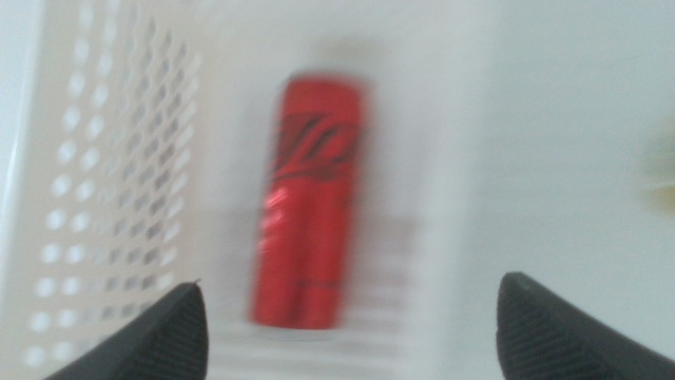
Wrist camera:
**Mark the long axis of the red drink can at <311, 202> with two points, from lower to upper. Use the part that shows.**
<295, 328> and <326, 78>

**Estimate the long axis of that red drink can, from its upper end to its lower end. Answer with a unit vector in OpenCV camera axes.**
x=-0.12, y=0.99, z=-0.07

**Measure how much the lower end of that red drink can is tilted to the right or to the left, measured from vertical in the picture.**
7 deg left.

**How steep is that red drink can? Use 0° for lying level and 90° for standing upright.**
1 deg.

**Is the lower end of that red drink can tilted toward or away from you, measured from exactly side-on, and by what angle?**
2 deg toward.

